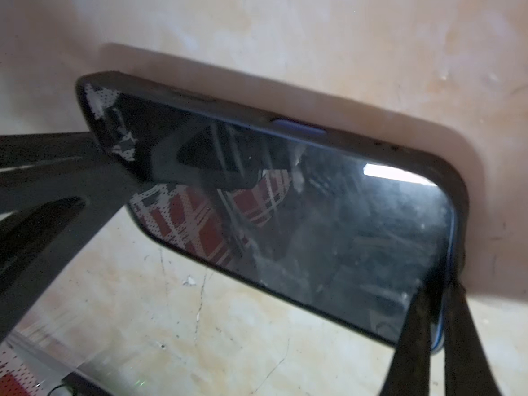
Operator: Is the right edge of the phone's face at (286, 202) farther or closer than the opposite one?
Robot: Closer.
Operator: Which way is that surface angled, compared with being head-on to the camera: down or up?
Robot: Down.
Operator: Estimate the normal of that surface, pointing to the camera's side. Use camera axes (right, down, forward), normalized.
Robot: (-0.68, 0.50, -0.53)
